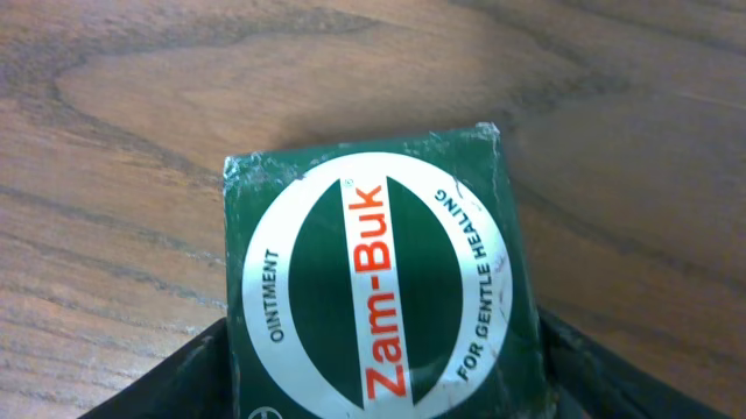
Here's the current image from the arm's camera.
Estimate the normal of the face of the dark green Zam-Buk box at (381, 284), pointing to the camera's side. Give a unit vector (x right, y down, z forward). x=0.01, y=-0.18, z=-0.98
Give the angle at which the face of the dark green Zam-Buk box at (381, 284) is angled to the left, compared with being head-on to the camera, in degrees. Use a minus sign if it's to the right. -2
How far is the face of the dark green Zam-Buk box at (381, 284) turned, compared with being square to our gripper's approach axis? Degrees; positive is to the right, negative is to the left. 0
